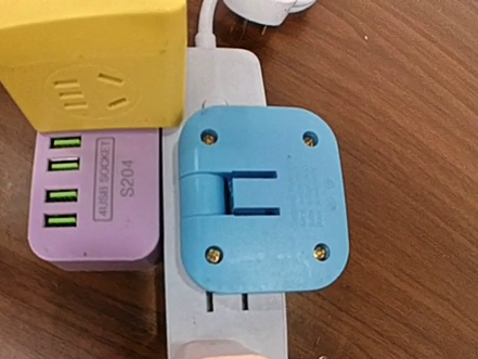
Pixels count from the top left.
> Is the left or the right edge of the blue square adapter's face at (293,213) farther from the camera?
Right.
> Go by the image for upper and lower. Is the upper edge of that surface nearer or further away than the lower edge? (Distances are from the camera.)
Further away.
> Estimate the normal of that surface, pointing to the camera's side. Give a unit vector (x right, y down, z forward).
x=0.14, y=-0.31, z=-0.94
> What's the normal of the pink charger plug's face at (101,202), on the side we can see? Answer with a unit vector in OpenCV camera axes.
x=0.19, y=-0.32, z=-0.93
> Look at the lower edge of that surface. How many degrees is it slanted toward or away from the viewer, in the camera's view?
Toward by 15 deg.
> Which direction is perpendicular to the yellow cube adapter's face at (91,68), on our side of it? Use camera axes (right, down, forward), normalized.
x=0.05, y=0.93, z=-0.36
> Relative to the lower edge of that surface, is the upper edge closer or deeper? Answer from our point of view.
Closer.
